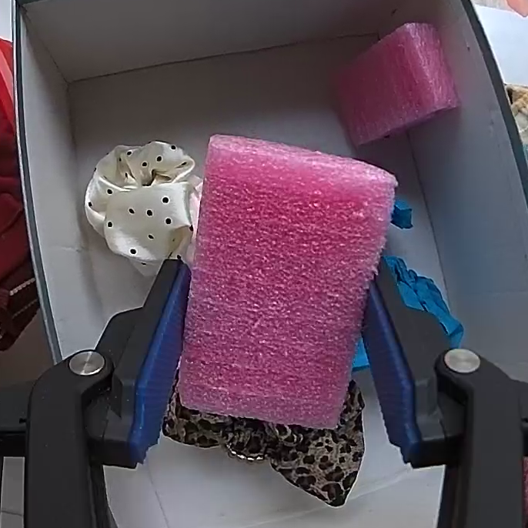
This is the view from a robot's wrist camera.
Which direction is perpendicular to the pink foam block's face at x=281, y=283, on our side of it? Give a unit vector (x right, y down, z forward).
[0.00, 0.29, -0.96]
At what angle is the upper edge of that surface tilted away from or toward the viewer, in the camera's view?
Toward the viewer by 19 deg
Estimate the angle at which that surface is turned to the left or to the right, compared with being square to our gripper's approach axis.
0 deg
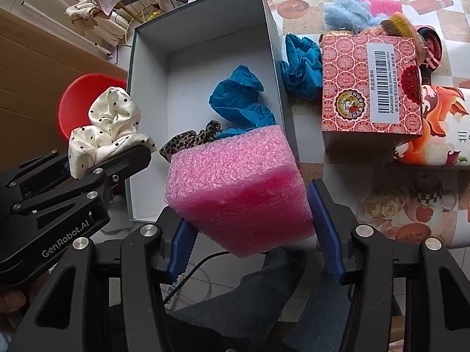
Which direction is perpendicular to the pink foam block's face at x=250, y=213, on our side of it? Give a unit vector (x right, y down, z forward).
[0.13, 0.75, -0.65]
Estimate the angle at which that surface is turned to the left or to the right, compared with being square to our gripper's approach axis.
To the right by 12 deg
